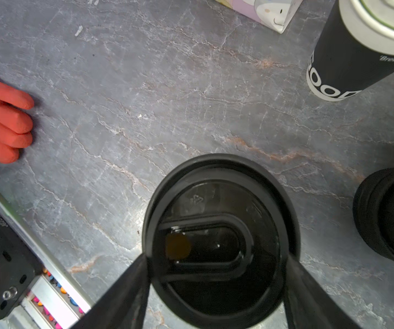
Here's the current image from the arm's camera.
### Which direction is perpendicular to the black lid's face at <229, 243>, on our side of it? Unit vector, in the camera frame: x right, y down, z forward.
(-0.24, -0.04, -0.97)

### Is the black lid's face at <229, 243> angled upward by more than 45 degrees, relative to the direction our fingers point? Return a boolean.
False

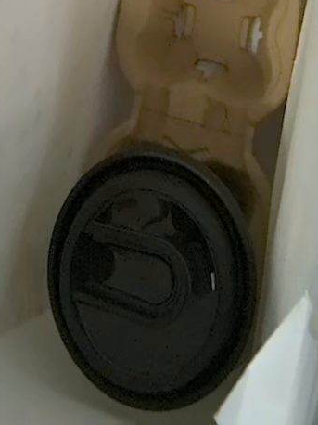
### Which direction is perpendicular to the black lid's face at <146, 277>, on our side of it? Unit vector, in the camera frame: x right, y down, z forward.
(-0.13, 0.09, -0.99)

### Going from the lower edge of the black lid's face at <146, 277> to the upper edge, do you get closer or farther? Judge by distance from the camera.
Closer

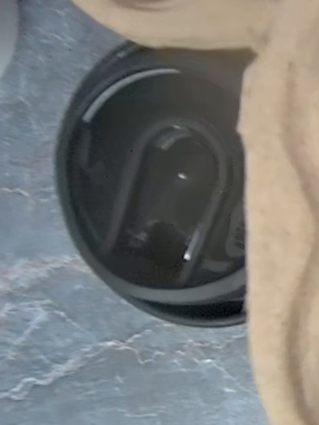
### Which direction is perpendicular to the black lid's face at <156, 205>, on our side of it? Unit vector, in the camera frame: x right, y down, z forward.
(-0.58, -0.01, -0.81)

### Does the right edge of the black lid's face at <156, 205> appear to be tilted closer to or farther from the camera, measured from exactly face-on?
Closer to the camera

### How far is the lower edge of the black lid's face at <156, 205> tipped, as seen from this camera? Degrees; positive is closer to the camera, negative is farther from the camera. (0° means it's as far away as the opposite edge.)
1

